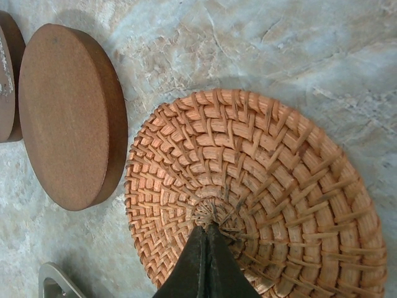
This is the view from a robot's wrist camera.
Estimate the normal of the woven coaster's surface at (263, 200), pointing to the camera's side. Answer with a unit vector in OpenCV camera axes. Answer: [-0.59, 0.11, -0.80]
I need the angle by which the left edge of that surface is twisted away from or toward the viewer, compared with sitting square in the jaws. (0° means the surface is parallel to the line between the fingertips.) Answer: 35° away from the viewer
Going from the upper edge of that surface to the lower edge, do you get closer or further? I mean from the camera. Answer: further
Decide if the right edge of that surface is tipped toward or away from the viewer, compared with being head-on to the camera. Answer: toward the viewer
